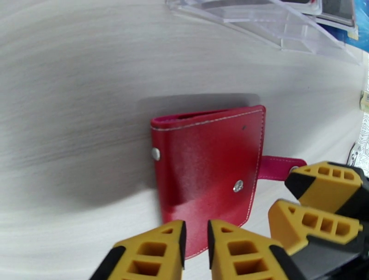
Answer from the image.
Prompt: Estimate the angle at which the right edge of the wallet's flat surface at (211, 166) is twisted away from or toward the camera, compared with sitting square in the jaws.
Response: Away from the camera by 31°

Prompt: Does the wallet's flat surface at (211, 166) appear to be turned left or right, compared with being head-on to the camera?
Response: Right

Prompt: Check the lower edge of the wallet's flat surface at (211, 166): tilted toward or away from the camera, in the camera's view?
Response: Away from the camera

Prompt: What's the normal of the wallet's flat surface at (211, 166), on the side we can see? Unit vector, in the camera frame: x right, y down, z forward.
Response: [0.50, 0.27, -0.82]

